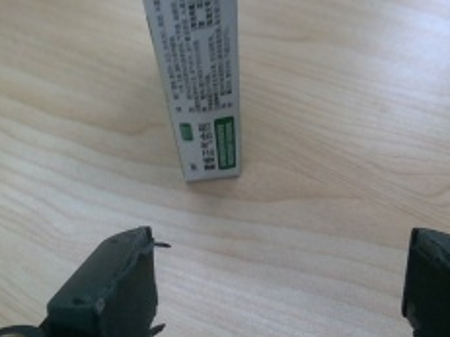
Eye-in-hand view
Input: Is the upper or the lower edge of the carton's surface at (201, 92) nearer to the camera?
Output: Upper
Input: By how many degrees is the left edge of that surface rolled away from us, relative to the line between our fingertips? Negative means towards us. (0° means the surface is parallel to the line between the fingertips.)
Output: -7
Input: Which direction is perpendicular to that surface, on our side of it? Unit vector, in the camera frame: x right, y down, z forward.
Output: [0.10, 0.81, -0.59]
